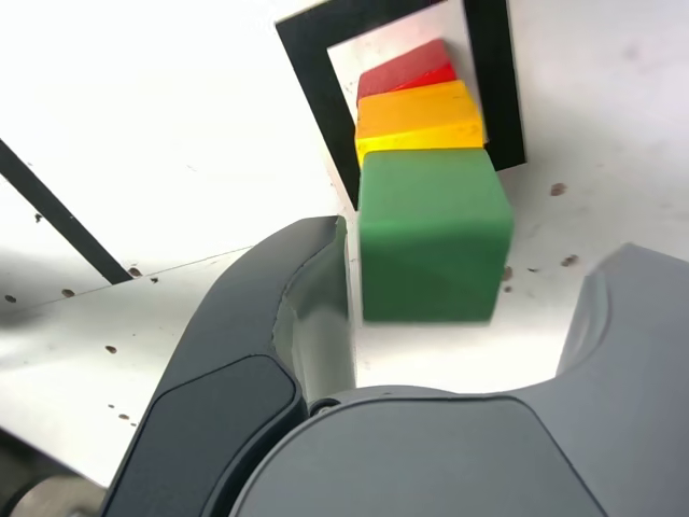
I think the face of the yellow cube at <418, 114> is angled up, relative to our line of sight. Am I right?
yep

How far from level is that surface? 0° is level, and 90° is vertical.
88 degrees

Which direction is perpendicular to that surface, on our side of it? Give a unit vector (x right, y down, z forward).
[-0.21, -0.74, -0.64]

